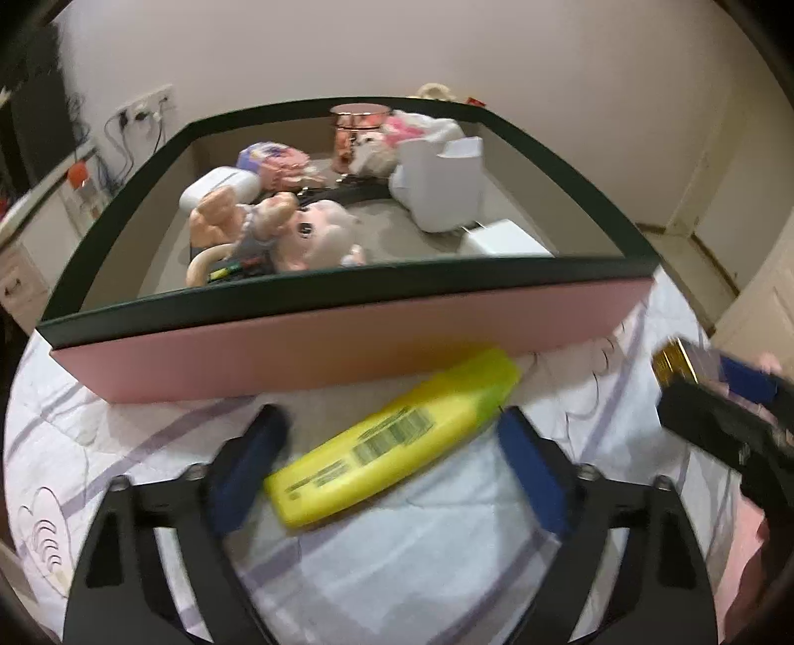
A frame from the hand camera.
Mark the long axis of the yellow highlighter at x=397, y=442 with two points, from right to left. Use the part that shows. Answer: x=512, y=361 and x=275, y=510
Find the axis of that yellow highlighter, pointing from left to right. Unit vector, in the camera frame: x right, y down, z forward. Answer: [0.83, -0.44, 0.35]
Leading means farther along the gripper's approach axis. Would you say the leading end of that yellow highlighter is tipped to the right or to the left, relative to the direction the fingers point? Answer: Right
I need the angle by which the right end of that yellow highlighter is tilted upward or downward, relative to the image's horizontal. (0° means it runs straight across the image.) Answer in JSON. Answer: {"direction": "up", "degrees": 32}
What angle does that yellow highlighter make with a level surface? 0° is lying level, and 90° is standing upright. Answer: 3 degrees
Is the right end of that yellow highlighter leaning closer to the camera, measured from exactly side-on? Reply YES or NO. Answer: NO
